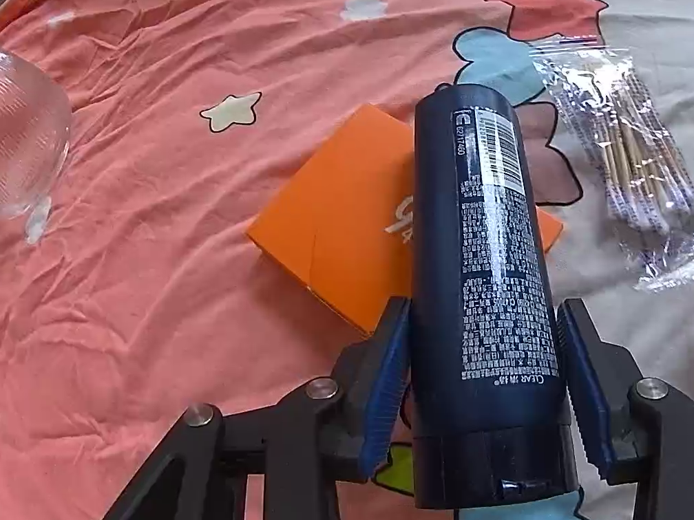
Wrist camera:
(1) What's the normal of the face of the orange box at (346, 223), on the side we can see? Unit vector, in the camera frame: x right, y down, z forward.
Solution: [-0.19, -0.30, -0.94]
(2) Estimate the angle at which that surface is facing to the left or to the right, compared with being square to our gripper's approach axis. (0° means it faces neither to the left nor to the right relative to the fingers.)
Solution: 7 degrees to the right.
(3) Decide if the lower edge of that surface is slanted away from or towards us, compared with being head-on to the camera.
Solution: Towards us.
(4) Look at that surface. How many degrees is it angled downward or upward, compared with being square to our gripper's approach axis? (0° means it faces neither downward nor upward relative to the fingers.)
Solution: 41 degrees upward.
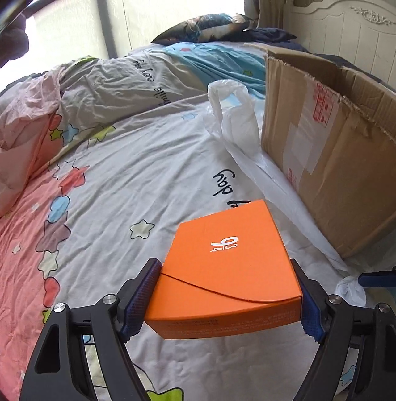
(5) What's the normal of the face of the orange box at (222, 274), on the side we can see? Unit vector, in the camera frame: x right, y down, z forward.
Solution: [-0.33, -0.86, -0.39]
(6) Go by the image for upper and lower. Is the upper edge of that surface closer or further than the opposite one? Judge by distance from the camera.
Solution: Further.
